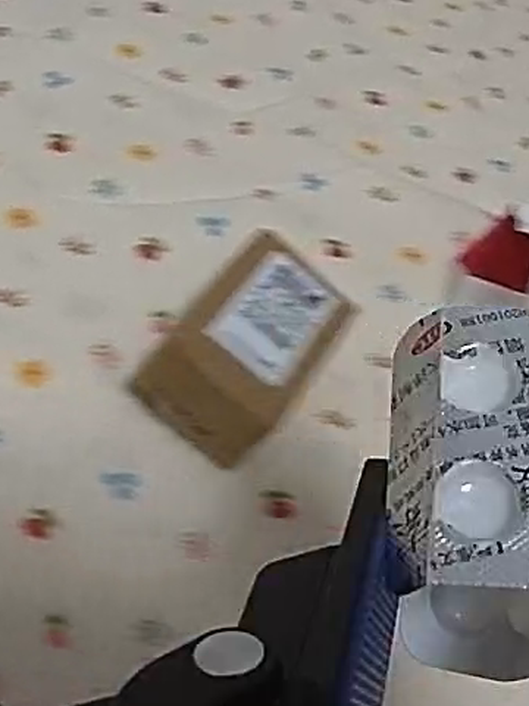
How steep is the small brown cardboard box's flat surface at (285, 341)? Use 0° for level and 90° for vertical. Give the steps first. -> Normal (right, down, forward): x=0.42, y=-0.46, z=-0.78
Up: x=0.27, y=-0.58, z=-0.77
Result: 11 degrees.
